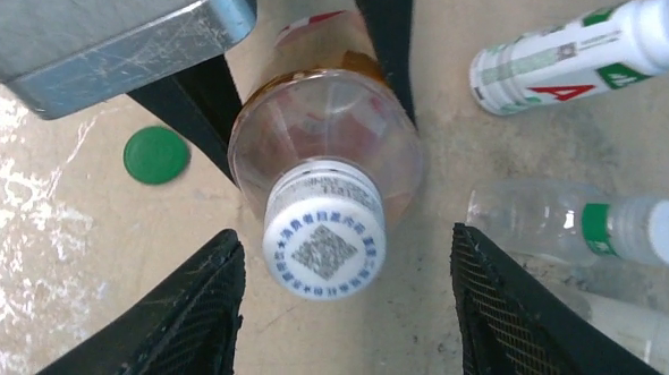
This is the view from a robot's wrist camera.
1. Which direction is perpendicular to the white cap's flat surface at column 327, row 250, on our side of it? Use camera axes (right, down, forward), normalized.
x=0.01, y=0.47, z=-0.88
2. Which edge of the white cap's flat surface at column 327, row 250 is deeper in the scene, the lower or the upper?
lower
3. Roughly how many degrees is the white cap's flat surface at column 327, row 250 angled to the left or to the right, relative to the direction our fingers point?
2° right
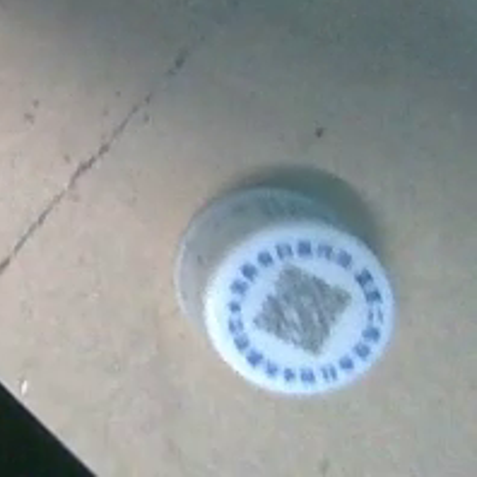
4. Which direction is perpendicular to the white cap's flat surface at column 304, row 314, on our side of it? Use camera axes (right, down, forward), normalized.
x=0.37, y=0.37, z=-0.85
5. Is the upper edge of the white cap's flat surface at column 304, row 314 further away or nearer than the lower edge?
nearer
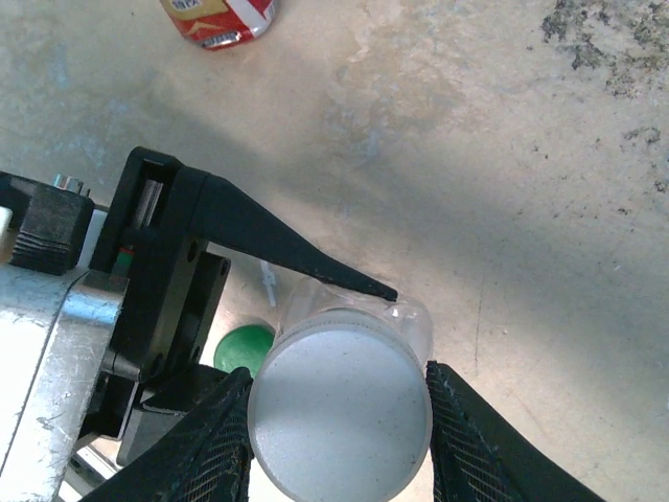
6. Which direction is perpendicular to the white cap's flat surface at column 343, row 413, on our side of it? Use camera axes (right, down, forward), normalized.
x=-0.02, y=-0.10, z=-1.00
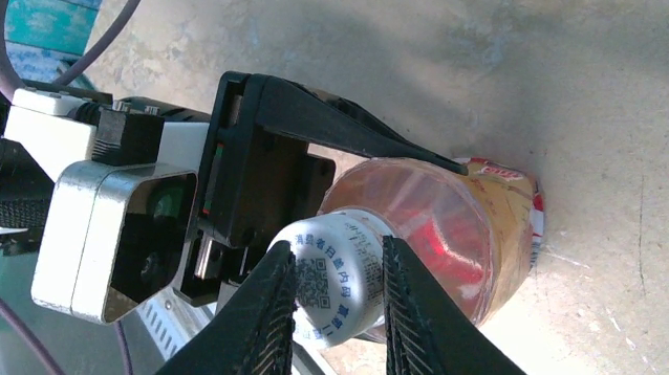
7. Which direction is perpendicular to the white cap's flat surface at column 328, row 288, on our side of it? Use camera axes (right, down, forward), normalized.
x=-0.39, y=0.03, z=-0.92
